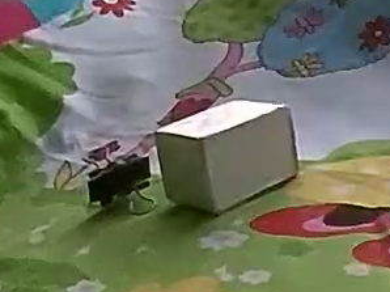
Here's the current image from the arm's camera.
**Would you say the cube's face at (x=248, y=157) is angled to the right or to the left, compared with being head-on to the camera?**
to the right

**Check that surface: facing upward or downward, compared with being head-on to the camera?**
downward

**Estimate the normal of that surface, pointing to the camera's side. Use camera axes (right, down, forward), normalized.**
(0.47, 0.11, -0.88)

